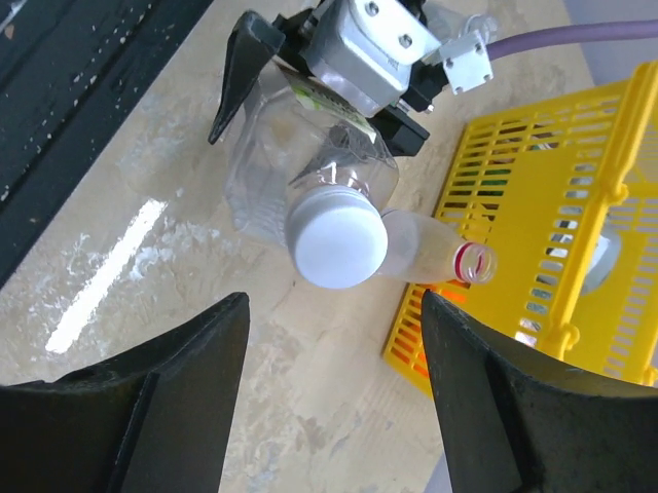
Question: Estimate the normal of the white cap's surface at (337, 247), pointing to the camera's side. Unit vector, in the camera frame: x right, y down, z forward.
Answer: (0.16, 0.45, -0.88)

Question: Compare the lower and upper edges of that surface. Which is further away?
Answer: the lower edge

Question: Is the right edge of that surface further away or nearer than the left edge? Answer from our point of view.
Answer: further away

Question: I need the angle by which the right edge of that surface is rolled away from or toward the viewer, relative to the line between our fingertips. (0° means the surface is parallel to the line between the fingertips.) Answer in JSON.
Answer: {"direction": "away", "degrees": 10}

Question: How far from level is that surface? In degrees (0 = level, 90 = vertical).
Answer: 29 degrees

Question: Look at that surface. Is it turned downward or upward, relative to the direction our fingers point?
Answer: up

